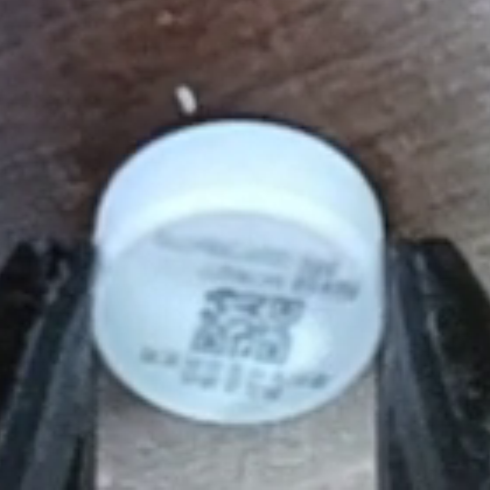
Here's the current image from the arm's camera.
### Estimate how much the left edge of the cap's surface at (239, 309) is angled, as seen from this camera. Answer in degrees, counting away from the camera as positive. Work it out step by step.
Normal (right, down, forward): x=-0.03, y=0.52, z=-0.85
Result: 2

